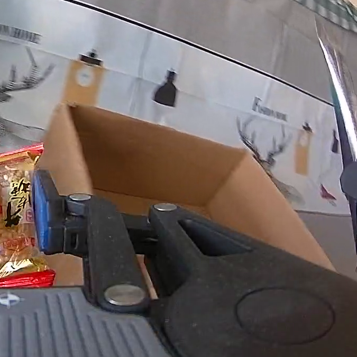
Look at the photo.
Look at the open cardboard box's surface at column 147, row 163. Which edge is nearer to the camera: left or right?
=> The left edge.
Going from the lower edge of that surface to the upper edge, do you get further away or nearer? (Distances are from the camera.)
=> Nearer.
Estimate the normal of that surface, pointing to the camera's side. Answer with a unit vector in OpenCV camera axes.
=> (0.39, 0.66, -0.64)
